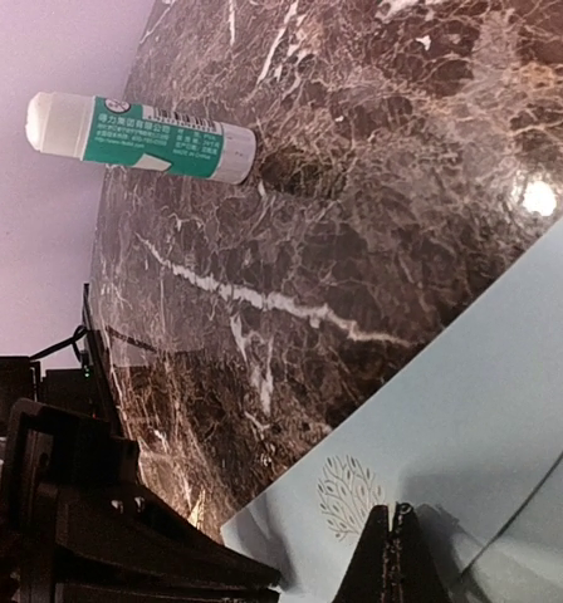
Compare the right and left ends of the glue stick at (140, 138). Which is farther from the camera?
right

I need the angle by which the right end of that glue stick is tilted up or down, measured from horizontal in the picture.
down by 11 deg

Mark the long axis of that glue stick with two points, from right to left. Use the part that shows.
(253, 163) and (26, 118)

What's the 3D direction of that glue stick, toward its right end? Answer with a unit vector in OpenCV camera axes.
[0.85, 0.04, 0.53]

